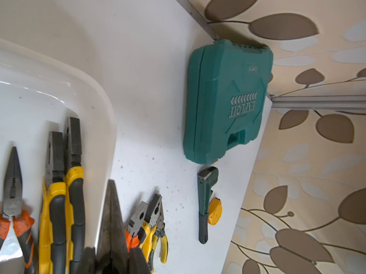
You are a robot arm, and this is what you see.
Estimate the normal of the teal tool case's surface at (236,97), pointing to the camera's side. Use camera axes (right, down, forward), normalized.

[0.83, 0.18, -0.53]

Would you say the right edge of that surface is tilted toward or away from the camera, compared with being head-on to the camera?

Away from the camera

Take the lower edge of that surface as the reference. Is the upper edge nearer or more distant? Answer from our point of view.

Nearer

